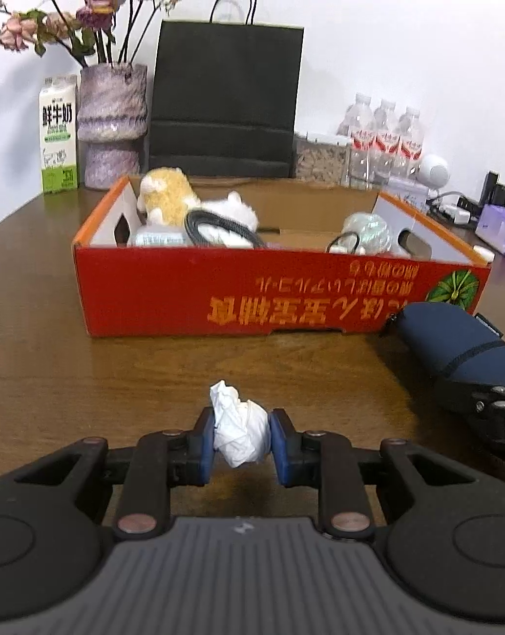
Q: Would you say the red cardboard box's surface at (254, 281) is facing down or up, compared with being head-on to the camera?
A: Down.
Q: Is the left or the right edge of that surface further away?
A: Right.
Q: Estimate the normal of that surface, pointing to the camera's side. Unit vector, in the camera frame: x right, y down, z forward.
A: [0.15, 0.59, -0.79]
